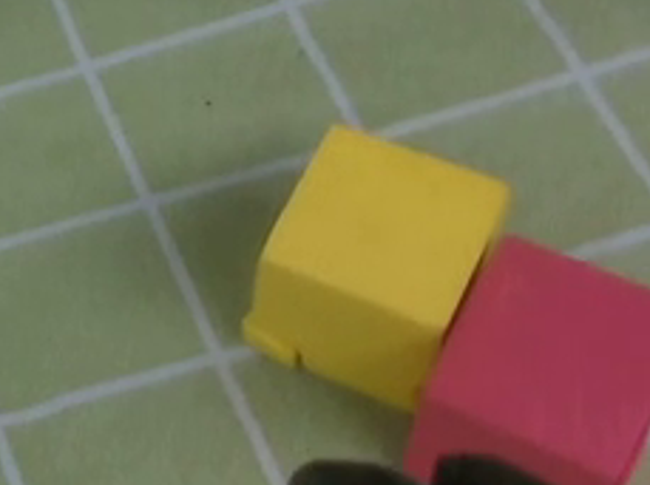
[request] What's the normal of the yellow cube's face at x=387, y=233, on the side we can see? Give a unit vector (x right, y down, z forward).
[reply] (0.07, -0.51, -0.86)
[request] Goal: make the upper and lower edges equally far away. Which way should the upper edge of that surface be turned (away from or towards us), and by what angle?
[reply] Turn it towards us by 31°.
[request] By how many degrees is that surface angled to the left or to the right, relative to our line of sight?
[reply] Right by 6°.
